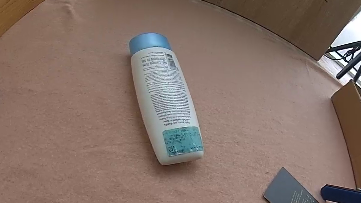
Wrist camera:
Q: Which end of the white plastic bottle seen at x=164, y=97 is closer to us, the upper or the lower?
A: Lower
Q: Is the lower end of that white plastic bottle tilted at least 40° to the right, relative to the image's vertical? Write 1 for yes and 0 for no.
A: 0
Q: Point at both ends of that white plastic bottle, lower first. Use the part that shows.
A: x=182, y=163 and x=145, y=32
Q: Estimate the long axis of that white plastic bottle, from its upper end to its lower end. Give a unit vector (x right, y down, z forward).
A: (0.26, 0.82, -0.51)
